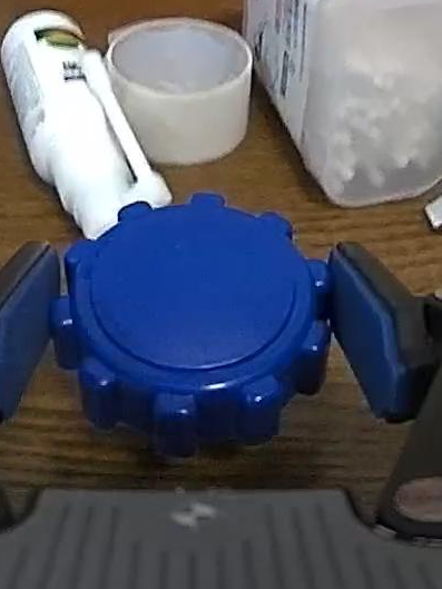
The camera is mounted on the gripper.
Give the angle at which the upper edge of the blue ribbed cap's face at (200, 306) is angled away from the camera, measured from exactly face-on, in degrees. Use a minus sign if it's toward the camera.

35

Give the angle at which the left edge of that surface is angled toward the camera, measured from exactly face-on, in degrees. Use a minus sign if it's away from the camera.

0

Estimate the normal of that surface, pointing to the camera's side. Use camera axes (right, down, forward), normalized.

(0.02, -0.58, -0.81)

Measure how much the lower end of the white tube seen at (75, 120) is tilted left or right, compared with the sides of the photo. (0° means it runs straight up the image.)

26 deg right

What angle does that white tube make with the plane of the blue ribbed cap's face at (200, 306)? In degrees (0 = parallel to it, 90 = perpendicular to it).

0 deg

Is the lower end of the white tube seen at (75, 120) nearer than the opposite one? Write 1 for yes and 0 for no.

1

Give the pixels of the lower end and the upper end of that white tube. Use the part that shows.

(127, 226) and (25, 14)

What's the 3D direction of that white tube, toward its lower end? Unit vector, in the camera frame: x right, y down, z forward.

(0.42, 0.75, -0.51)

